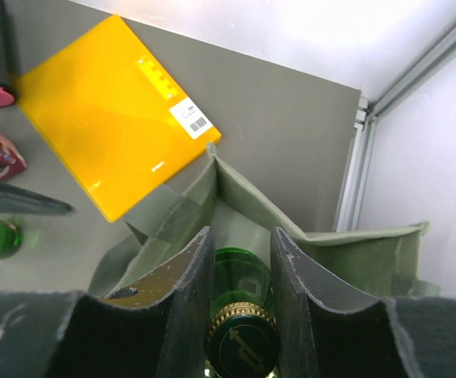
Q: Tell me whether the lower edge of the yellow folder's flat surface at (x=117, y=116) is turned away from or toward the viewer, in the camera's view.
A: Toward
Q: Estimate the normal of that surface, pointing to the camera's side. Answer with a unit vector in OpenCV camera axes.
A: x=-0.04, y=-0.18, z=-0.98
